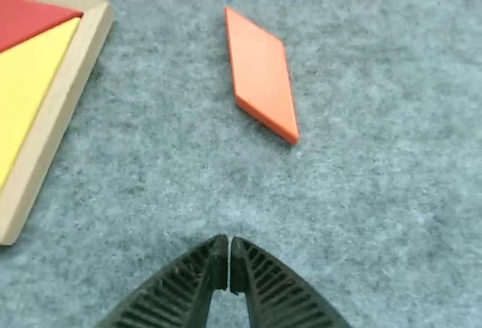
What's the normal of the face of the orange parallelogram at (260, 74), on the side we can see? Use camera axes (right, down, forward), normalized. x=-0.02, y=-0.31, z=-0.95
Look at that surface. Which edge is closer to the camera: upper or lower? the lower edge
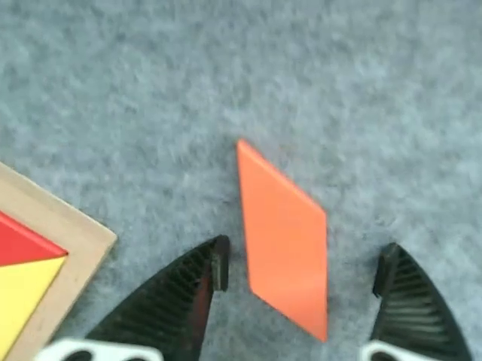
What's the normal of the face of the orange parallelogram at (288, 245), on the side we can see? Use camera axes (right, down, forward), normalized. x=-0.02, y=0.27, z=-0.96
